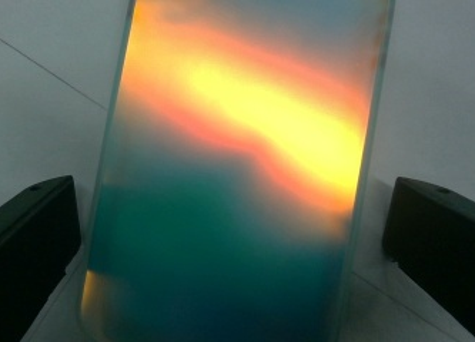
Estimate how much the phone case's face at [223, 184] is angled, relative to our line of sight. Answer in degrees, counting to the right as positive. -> 1
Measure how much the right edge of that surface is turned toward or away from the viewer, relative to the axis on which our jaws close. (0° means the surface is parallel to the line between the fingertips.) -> Toward by 3°
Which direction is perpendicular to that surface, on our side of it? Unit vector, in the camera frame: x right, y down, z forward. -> [0.07, -0.03, -1.00]
